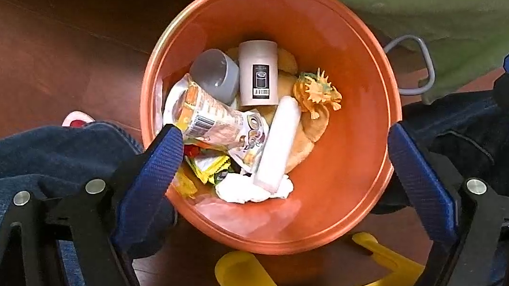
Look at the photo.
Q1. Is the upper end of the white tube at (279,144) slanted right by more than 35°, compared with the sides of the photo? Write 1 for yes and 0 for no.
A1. 0

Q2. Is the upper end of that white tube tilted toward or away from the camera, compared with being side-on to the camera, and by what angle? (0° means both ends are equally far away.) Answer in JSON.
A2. {"direction": "away", "degrees": 12}

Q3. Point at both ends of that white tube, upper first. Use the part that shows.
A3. (293,97) and (265,191)

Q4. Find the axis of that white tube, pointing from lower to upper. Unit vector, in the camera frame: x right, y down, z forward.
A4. x=0.30, y=-0.94, z=0.17

